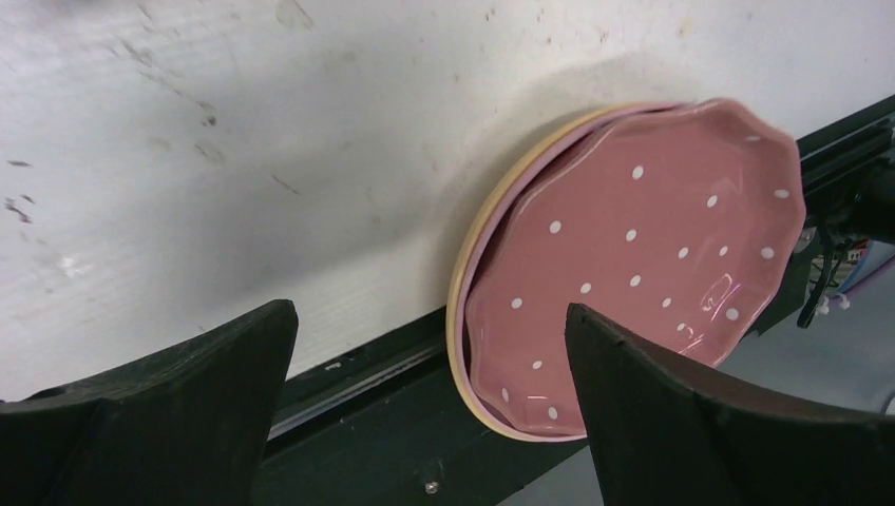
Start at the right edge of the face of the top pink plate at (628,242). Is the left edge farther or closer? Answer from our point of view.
Closer.

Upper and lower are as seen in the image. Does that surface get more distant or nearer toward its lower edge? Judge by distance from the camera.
More distant.

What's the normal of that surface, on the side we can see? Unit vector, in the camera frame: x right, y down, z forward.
(0.30, 0.48, -0.83)

